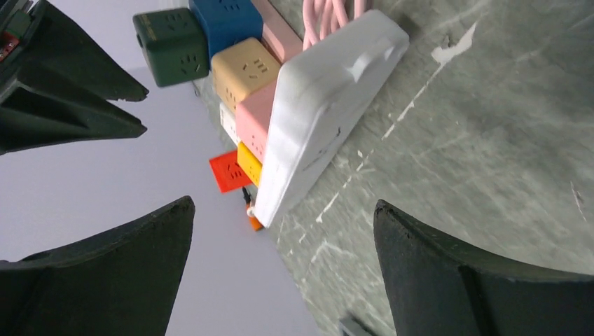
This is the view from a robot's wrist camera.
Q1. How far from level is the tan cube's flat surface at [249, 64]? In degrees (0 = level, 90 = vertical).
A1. 85 deg.

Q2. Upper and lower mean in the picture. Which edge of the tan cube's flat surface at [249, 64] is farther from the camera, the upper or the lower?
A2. The upper edge.

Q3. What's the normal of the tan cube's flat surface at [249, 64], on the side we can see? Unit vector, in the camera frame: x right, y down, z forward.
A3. (0.16, -0.42, -0.89)

